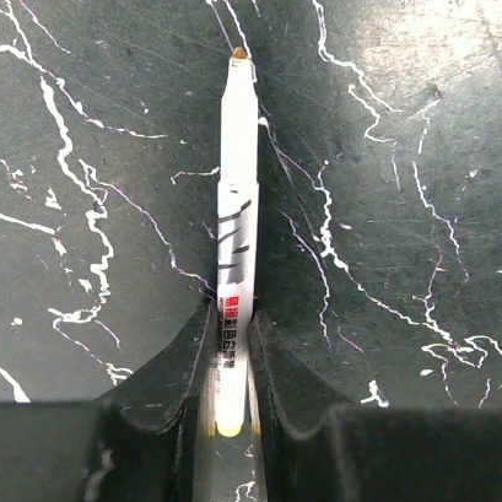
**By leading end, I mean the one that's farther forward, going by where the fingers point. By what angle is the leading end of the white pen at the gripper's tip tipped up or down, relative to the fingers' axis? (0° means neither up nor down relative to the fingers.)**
up by 72°

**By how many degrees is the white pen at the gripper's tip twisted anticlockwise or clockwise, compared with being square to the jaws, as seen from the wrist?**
clockwise by 1°

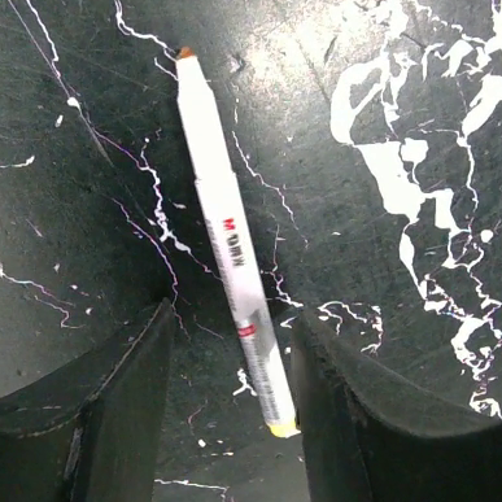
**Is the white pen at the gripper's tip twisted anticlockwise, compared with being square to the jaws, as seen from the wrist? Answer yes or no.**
yes

